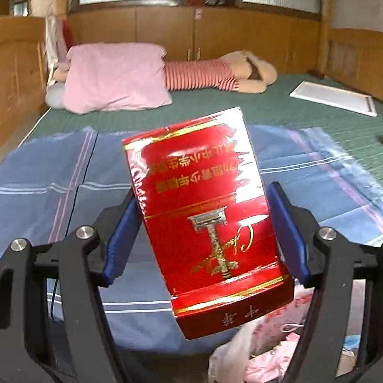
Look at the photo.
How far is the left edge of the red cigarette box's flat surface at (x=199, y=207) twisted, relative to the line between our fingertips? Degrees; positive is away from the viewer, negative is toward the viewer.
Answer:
-6
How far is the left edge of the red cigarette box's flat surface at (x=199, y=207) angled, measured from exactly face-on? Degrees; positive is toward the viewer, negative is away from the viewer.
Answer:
6
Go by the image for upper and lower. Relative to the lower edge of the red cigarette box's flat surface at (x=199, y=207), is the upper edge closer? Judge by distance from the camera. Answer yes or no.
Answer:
yes
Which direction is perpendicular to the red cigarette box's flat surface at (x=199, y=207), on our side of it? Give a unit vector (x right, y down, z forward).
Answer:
(0.07, 0.11, -0.99)
